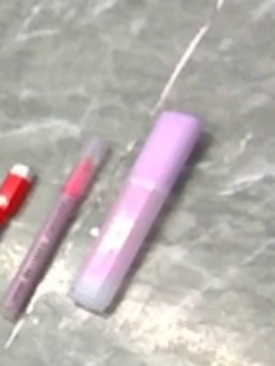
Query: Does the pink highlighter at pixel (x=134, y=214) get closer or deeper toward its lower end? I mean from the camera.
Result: Closer.
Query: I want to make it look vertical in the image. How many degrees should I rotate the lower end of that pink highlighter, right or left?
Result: Turn it right by 27°.
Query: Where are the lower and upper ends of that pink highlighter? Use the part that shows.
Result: (x=86, y=309) and (x=185, y=113)
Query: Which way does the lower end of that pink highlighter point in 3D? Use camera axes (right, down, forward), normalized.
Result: [-0.39, 0.89, -0.23]
